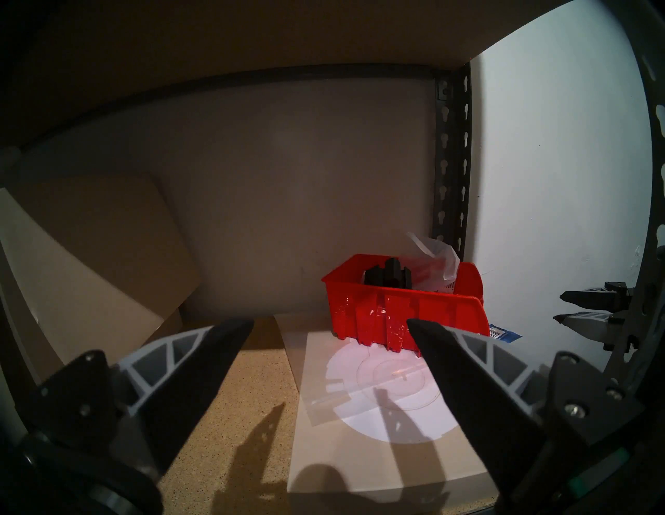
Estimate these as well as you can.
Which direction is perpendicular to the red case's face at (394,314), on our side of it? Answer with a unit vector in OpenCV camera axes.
[-0.41, 0.42, -0.81]

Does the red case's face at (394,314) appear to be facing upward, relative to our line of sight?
no

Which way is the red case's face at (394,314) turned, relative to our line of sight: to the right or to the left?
to the left

